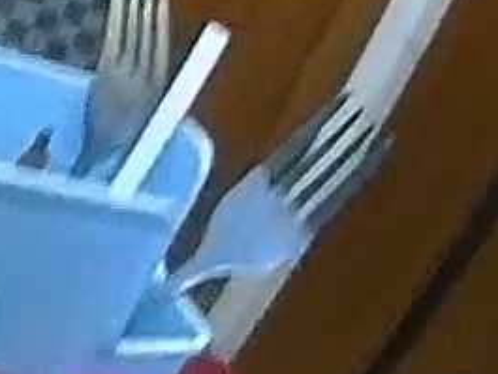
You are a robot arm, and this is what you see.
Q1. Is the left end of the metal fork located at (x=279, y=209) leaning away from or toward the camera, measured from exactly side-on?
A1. Away.

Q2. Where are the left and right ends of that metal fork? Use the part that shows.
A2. (x=177, y=292) and (x=378, y=123)

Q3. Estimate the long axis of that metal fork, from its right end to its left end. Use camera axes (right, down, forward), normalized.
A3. x=-0.72, y=0.59, z=0.37

